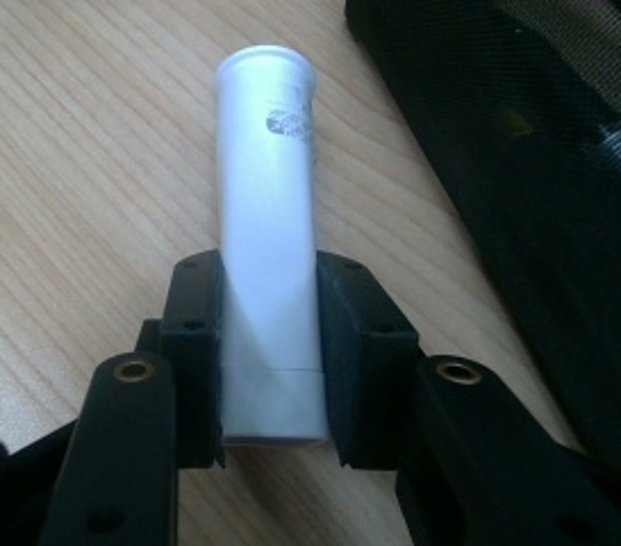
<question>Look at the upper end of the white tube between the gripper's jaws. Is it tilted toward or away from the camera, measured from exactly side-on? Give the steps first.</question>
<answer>Ends: upper (254,46); lower (278,442)
Axis, lower to upper (right, down, forward): (-0.08, -0.96, 0.28)
Result: Away</answer>
